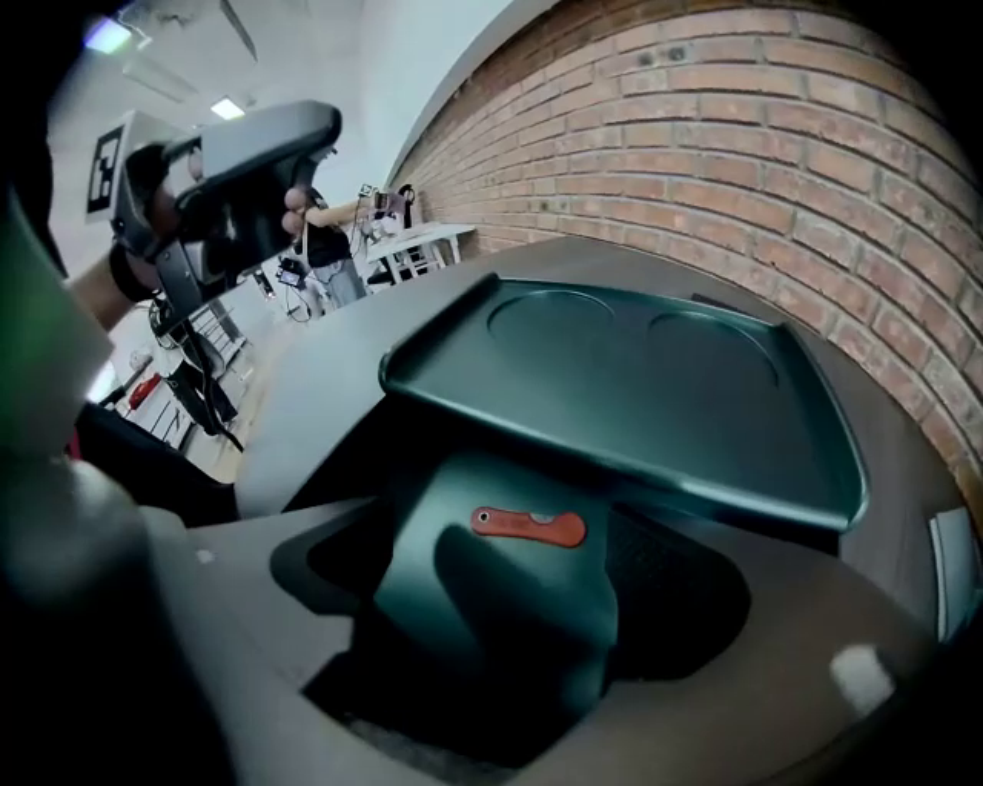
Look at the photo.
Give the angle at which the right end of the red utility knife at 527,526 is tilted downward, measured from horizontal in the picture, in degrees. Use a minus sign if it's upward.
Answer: 7
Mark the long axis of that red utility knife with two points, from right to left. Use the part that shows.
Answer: 586,531 and 470,517
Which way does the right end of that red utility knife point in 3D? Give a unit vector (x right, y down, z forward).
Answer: [0.97, 0.03, -0.26]
